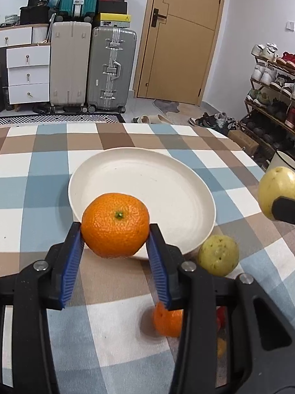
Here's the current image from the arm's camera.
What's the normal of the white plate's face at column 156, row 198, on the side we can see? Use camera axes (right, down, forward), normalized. x=0.24, y=-0.69, z=-0.68
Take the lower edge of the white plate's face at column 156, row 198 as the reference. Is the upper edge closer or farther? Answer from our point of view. Farther
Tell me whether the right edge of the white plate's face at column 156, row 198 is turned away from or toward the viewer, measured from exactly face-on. Away
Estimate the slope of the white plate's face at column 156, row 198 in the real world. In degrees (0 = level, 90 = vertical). 1 deg
